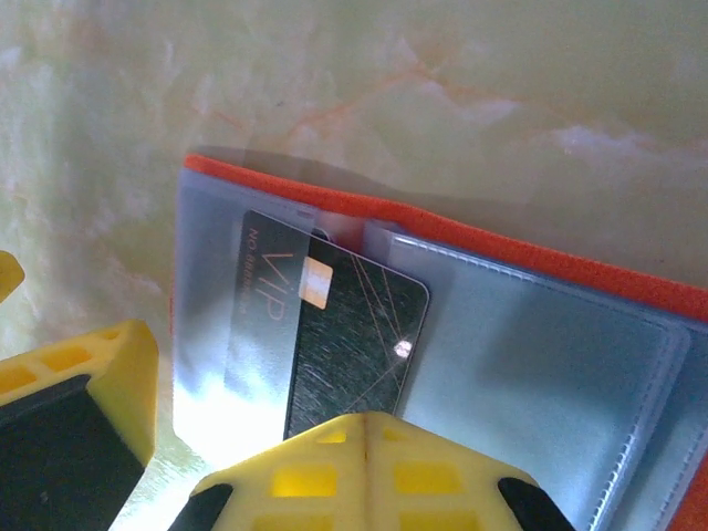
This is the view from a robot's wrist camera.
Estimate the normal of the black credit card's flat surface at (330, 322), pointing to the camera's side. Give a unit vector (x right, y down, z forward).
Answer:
[-0.57, 0.20, -0.80]
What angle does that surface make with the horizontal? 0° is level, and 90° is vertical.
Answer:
3°.
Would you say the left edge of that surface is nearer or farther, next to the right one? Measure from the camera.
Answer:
Farther.
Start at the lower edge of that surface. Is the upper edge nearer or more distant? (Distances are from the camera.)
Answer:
Nearer.
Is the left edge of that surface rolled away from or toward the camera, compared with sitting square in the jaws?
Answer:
Away.
